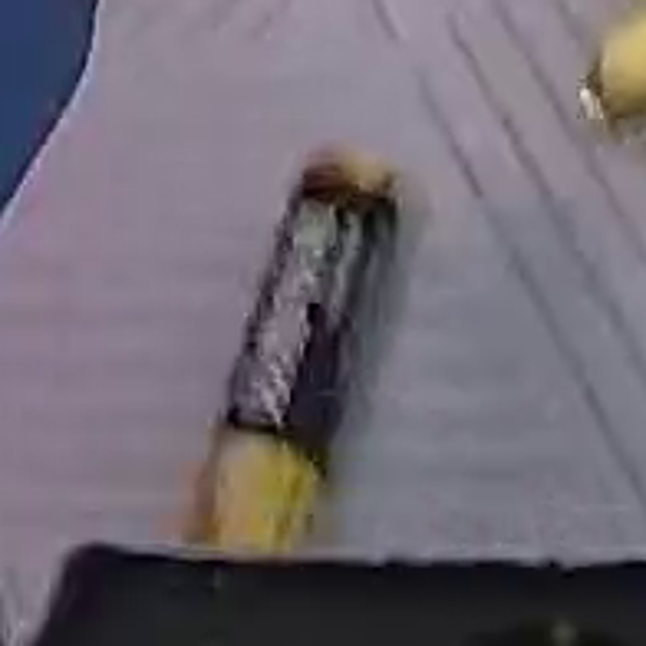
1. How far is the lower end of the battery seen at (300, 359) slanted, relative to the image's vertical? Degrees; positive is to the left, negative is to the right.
16
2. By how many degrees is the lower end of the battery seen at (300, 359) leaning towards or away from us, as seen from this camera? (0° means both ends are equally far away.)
23° towards
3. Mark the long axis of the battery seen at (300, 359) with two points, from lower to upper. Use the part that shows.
(243, 560) and (357, 157)
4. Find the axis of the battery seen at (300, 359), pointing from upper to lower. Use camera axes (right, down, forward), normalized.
(-0.24, 0.88, -0.40)
